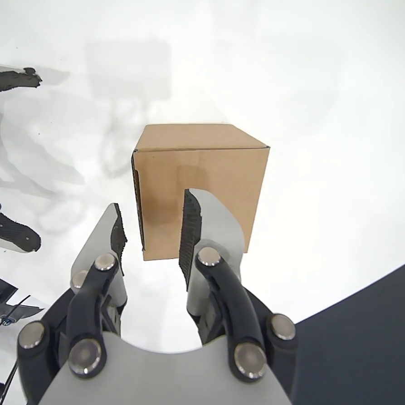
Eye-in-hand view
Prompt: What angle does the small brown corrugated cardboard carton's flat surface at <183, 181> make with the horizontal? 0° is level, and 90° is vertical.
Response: 5 degrees

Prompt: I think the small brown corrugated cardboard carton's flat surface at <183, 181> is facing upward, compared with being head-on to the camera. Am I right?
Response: nope

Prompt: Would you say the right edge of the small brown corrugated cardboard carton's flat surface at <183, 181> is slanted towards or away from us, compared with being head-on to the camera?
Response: away

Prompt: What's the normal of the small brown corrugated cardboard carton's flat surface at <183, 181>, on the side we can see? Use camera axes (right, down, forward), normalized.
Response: [0.21, 0.48, -0.85]

